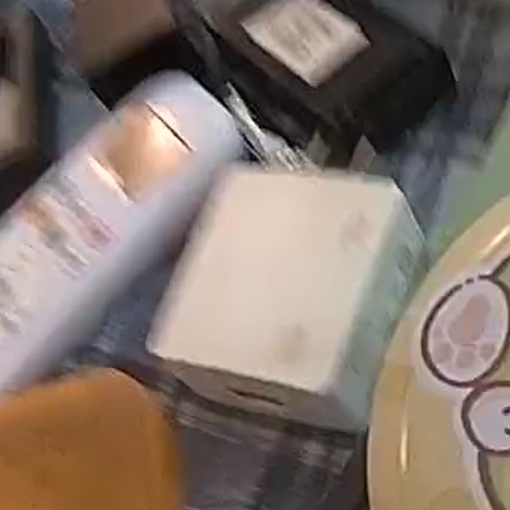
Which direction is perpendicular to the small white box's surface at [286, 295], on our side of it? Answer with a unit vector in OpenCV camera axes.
[-0.41, -0.53, -0.75]
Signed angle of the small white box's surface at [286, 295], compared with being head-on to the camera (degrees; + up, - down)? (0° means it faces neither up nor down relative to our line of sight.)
32
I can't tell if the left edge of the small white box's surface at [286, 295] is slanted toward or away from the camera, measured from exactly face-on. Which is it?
away
